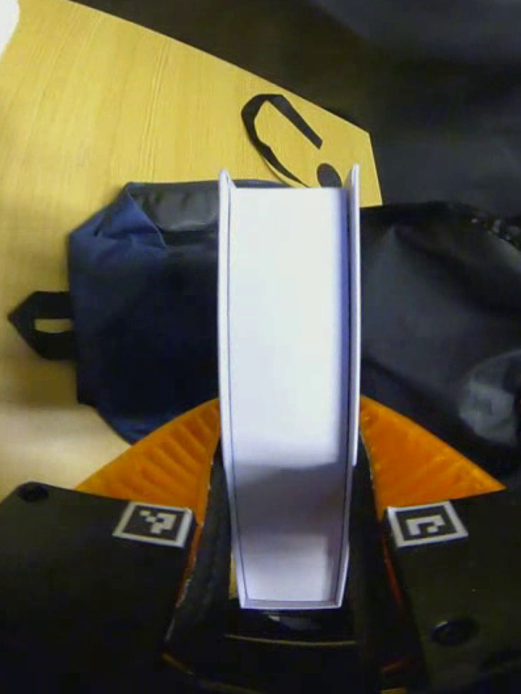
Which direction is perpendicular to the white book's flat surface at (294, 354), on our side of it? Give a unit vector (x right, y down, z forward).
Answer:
[-0.05, 0.17, -0.98]
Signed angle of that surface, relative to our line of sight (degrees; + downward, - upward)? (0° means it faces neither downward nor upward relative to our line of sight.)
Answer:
11
